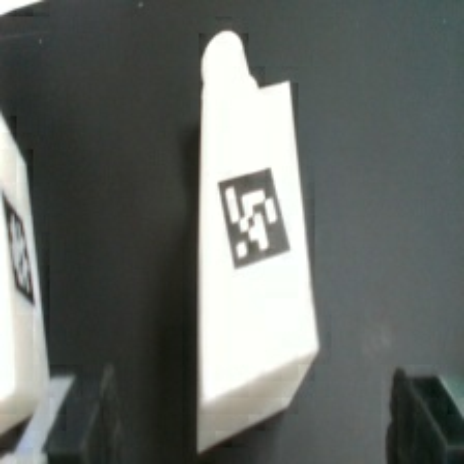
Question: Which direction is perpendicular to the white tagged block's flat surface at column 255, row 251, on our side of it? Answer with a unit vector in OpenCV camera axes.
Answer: (0.07, -0.53, -0.85)

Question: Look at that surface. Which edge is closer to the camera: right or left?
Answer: The left edge

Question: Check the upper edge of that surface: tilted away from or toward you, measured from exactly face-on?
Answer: Away from me

